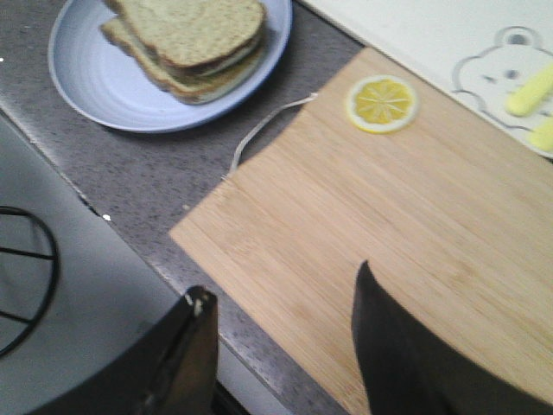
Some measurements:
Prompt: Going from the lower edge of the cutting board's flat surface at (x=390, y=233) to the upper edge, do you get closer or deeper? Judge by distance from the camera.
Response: Deeper.

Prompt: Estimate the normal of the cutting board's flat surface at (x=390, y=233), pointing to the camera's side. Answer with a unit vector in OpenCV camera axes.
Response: x=-0.08, y=-0.33, z=-0.94

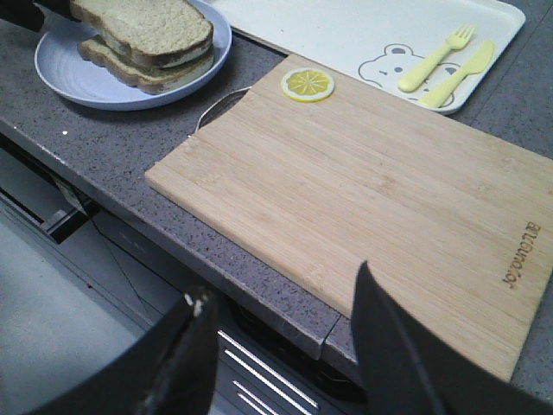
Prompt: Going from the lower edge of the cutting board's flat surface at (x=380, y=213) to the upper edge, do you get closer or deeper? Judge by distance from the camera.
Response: Deeper.

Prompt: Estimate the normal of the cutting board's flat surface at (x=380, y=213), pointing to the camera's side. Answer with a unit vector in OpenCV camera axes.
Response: x=-0.01, y=-0.59, z=-0.81

